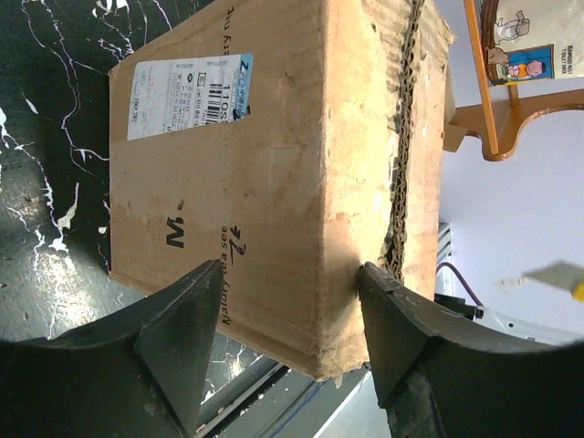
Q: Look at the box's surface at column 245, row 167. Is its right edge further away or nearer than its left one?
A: Nearer
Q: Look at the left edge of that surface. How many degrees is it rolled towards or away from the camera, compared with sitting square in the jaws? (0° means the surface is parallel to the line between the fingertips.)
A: Away from the camera by 43 degrees
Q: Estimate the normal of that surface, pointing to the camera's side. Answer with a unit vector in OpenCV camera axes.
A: x=-0.69, y=0.03, z=-0.73
